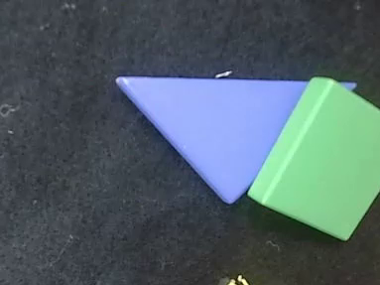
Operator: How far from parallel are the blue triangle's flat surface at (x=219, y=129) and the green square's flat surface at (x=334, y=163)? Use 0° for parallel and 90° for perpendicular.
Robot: 7°
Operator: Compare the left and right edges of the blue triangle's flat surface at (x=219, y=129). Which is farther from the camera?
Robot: right
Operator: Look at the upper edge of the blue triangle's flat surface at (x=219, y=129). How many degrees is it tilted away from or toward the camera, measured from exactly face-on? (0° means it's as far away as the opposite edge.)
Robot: 0°
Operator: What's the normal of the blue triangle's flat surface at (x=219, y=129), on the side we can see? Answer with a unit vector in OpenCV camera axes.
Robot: x=0.14, y=0.02, z=-0.99
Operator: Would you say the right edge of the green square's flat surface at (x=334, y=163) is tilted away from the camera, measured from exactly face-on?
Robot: yes
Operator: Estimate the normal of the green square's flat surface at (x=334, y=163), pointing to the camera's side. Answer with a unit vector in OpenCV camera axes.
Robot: x=0.22, y=0.10, z=-0.97
